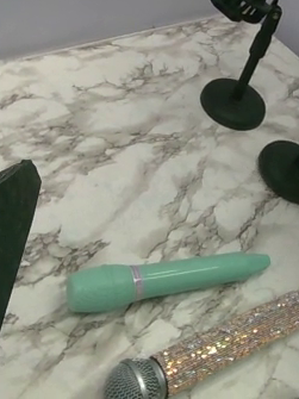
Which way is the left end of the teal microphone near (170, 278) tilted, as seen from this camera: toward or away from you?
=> toward
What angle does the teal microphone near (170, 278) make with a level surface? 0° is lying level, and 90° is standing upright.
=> 4°
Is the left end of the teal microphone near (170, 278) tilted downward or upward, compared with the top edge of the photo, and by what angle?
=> 10° down
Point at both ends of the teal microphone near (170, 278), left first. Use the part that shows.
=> (67, 295) and (270, 260)
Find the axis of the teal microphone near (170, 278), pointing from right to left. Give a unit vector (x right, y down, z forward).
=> x=-0.92, y=0.07, z=-0.40
